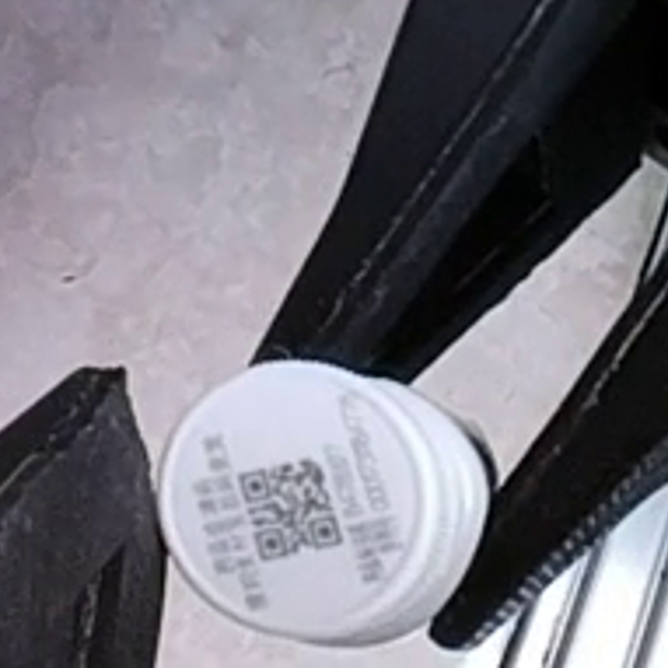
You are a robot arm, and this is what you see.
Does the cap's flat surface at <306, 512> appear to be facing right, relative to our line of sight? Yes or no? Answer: No.
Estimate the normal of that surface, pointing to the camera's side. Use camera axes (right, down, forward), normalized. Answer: [-0.17, -0.13, -0.98]
